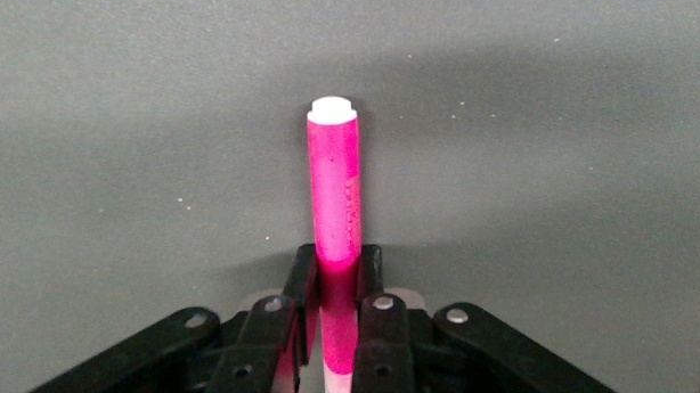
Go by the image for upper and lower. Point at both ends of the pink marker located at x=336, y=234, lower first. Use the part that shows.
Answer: x=341, y=392 and x=333, y=97
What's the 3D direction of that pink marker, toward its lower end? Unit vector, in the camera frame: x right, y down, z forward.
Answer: (0.02, 0.91, 0.42)
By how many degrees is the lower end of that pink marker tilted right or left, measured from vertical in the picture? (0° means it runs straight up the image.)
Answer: Right by 1 degree.
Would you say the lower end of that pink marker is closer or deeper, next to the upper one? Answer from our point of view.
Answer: Deeper.
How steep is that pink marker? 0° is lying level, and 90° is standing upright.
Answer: 1 degree.
